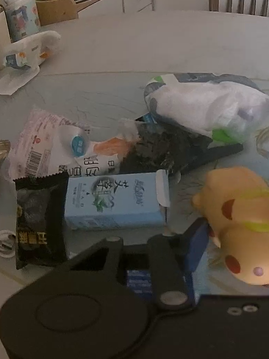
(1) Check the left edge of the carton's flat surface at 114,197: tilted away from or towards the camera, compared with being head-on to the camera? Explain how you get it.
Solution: Normal (right, down, forward): (-0.22, -0.48, -0.85)
Result: away
